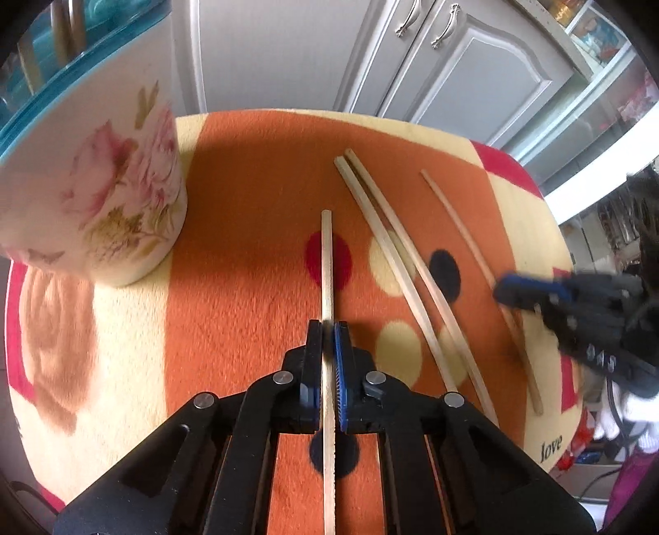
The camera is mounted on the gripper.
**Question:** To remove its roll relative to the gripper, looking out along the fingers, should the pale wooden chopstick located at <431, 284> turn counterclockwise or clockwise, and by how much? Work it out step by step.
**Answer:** Ends: upper <345, 150>; lower <495, 427>
Axis, lower to upper (right, down, forward): (-0.48, -0.86, 0.17)
Fingers: (-0.02, -0.26, 0.97)
Result: turn it 31 degrees CW

